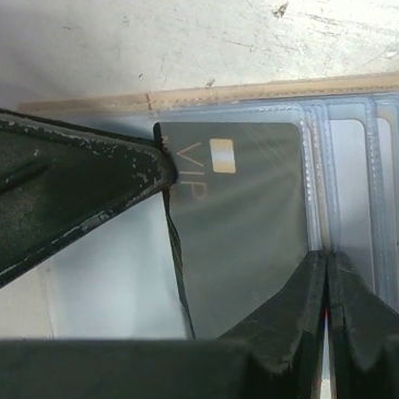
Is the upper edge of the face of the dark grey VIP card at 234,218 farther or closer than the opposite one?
Closer
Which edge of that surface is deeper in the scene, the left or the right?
Left
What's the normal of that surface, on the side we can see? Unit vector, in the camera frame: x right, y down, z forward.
(-0.50, 0.31, -0.81)
